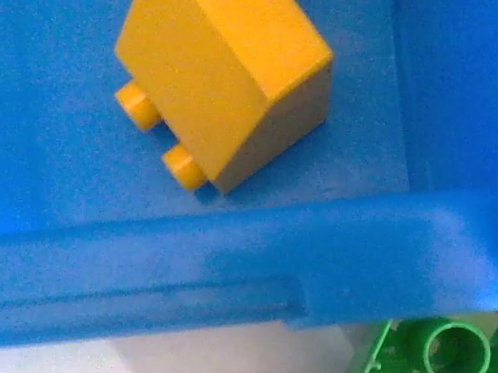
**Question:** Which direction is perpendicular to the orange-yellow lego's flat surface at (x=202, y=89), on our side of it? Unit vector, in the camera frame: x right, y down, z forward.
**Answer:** x=-0.60, y=0.36, z=-0.72

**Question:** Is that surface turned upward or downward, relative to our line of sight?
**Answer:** down

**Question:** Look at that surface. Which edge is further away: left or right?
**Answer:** left

